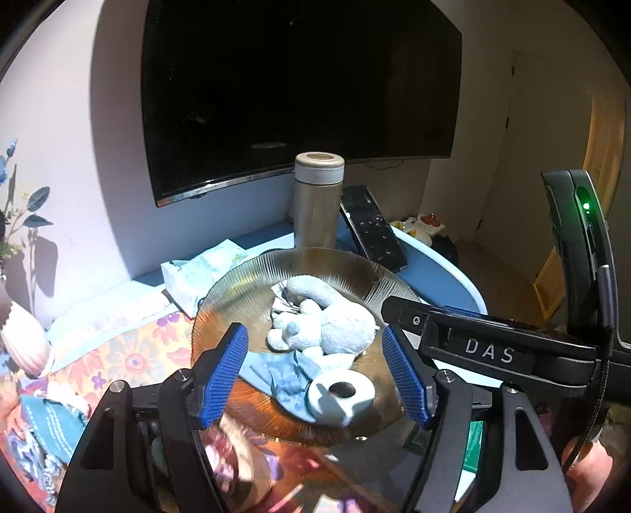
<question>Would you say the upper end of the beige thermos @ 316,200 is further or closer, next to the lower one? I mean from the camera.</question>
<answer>closer</answer>
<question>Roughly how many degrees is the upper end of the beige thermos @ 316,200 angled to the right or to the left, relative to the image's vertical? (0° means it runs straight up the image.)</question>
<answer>right by 3°</answer>
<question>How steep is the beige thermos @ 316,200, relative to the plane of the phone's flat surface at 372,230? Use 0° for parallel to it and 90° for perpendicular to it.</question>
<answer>59°</answer>
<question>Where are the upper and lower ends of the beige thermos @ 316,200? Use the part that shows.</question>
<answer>319,152 and 314,249</answer>
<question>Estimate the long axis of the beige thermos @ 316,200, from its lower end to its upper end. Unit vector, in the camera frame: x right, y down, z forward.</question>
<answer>(0.04, -0.77, -0.63)</answer>
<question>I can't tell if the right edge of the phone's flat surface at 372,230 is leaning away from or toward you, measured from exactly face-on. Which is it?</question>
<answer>away</answer>
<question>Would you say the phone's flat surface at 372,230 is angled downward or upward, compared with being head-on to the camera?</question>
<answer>up</answer>
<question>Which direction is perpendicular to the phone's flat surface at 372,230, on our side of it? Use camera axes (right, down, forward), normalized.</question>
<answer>(0.35, -0.39, -0.85)</answer>
